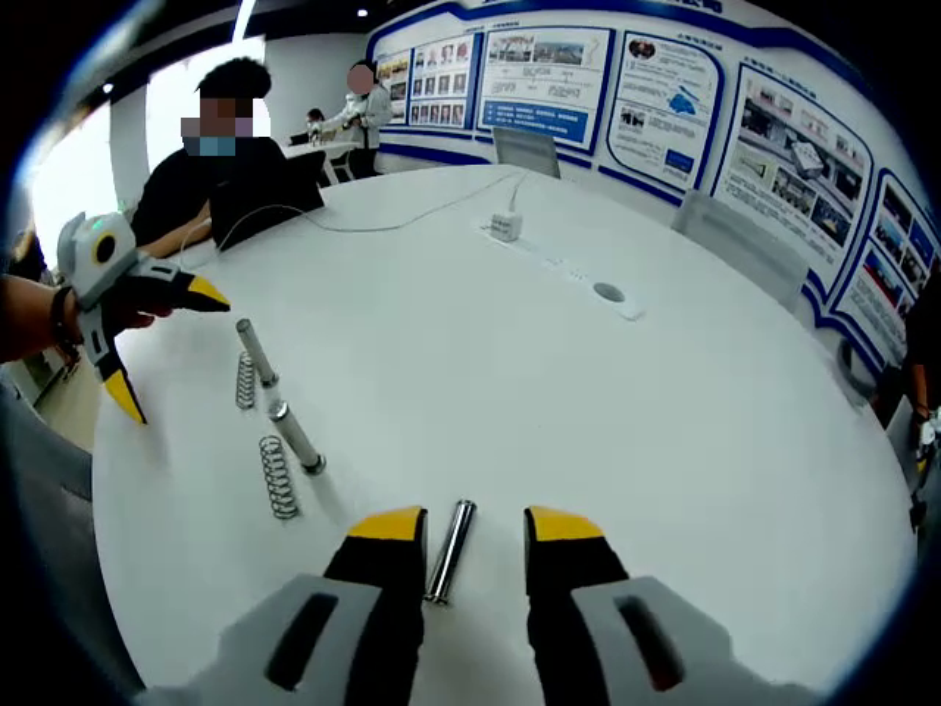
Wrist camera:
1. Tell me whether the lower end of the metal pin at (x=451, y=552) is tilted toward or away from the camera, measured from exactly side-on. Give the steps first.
Ends: lower (x=433, y=603); upper (x=468, y=500)
Axis, upper to lower (right, down, forward): (-0.28, 0.61, -0.75)
Result: toward the camera
